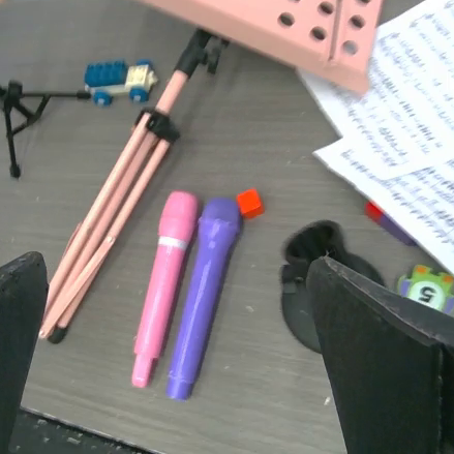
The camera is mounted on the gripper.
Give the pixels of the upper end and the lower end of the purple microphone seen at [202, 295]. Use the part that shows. [225, 197] and [177, 400]
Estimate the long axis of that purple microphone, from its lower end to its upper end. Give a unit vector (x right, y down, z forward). x=0.22, y=-0.96, z=0.16
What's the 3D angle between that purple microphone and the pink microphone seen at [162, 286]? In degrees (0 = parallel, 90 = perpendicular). 1°
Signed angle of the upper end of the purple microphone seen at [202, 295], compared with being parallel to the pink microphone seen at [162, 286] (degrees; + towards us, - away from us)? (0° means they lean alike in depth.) 0
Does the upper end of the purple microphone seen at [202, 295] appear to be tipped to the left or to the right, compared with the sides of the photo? to the right
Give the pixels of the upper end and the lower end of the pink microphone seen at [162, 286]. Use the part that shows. [185, 192] and [138, 386]
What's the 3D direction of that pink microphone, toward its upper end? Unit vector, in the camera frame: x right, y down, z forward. x=0.21, y=-0.96, z=0.17
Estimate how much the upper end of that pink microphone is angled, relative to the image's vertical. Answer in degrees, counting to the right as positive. 13
